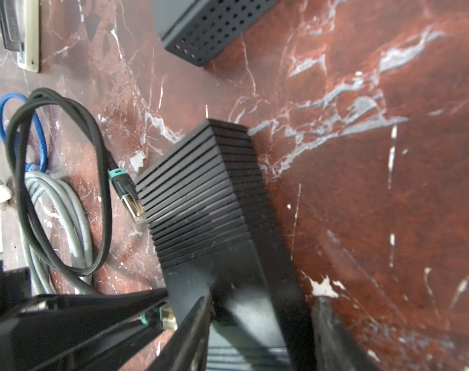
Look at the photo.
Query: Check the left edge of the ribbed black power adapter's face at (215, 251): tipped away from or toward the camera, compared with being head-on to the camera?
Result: Away from the camera.
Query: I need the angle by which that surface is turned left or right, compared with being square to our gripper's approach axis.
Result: Left by 33 degrees.
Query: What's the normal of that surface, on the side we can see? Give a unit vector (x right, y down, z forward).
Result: x=-0.61, y=0.08, z=-0.79
